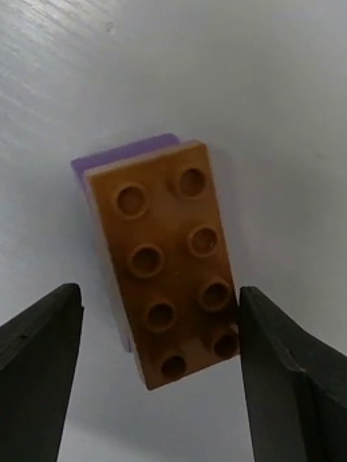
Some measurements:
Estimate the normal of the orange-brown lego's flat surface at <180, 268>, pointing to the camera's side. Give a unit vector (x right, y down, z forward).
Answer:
x=0.24, y=0.27, z=-0.93
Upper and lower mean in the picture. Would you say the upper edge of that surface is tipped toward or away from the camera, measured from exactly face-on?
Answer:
toward
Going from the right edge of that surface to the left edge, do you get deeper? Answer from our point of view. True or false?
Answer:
false
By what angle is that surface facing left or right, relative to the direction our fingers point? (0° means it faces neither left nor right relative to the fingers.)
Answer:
right by 18 deg
